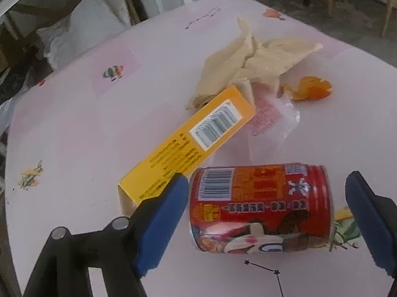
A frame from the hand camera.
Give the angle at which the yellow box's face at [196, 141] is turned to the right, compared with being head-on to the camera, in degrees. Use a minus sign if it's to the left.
11
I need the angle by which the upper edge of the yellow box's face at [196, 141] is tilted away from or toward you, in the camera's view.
away by 2 degrees
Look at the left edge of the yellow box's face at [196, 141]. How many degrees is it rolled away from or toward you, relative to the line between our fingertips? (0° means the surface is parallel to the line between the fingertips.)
toward by 27 degrees
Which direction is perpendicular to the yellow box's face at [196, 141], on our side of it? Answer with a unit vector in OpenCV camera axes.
x=0.20, y=-0.01, z=-0.98
